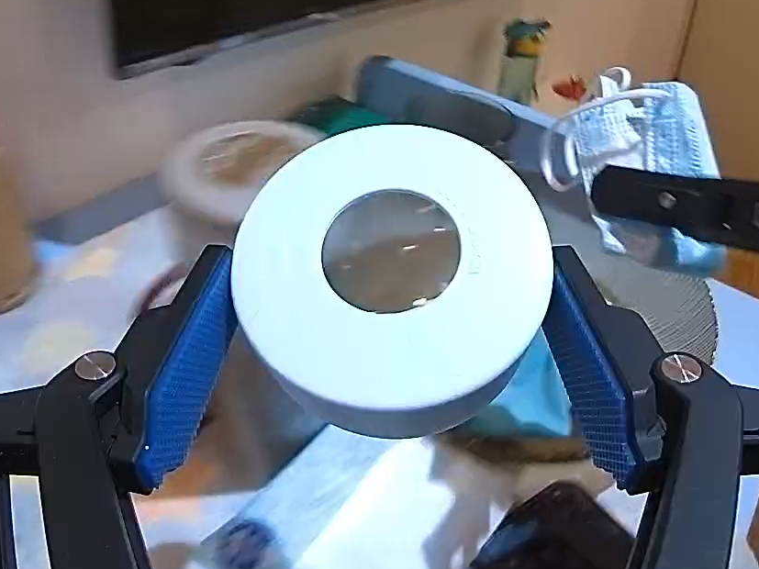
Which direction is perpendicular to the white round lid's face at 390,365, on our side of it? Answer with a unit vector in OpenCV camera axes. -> (-0.04, -0.39, -0.92)
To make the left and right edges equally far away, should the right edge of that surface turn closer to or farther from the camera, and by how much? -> turn it farther from the camera by 2°
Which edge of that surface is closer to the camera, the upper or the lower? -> the lower edge
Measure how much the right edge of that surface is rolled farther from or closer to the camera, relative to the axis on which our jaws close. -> closer to the camera by 3°
